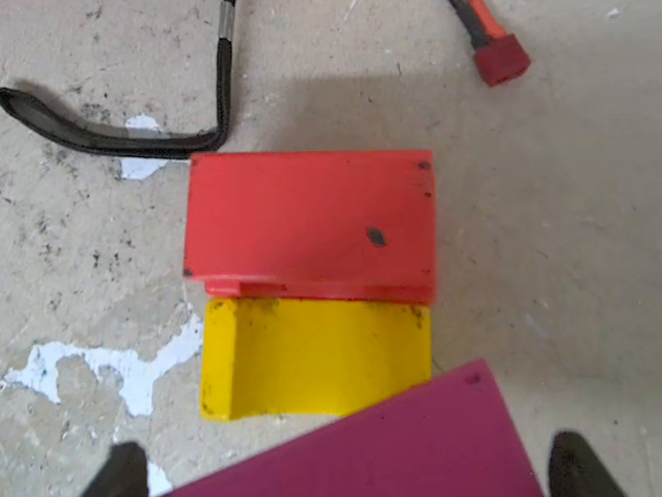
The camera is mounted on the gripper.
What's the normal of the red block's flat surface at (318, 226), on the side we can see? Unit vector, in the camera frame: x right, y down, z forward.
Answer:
x=-0.17, y=-0.04, z=-0.98
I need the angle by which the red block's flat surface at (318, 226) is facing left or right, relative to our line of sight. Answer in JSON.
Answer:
{"direction": "left", "degrees": 11}
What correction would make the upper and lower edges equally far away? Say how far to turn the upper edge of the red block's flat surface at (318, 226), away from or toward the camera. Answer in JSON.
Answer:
{"turn": "toward", "degrees": 5}
